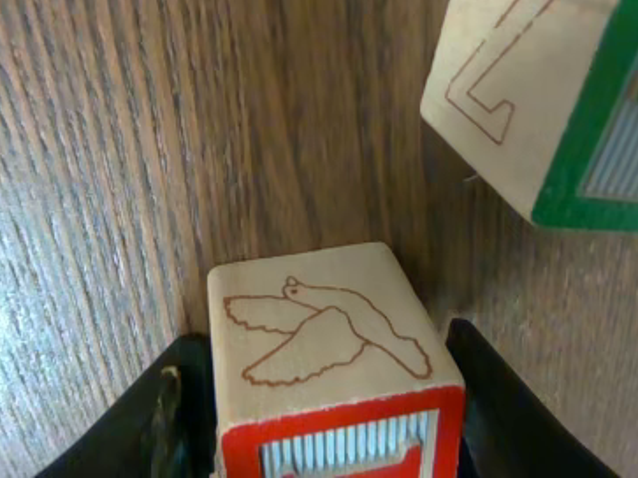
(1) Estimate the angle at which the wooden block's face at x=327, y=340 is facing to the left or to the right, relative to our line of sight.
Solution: 1° right
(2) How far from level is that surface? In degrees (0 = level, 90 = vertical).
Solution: 87°
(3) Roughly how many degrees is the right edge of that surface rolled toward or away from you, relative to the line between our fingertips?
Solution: 1° toward
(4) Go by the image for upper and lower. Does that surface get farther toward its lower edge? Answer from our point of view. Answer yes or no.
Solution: No
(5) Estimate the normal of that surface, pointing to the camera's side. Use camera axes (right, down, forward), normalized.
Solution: [0.01, -0.80, -0.60]
